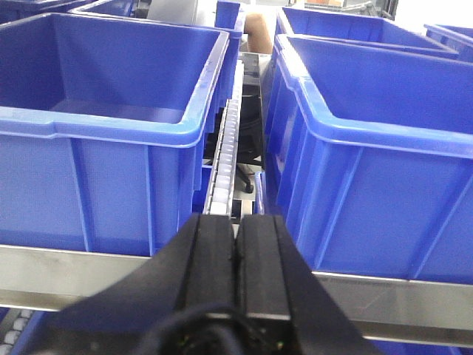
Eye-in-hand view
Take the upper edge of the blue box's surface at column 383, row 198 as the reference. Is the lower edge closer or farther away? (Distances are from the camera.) Farther away
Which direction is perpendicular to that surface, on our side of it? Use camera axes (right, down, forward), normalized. [-0.04, 0.62, -0.78]
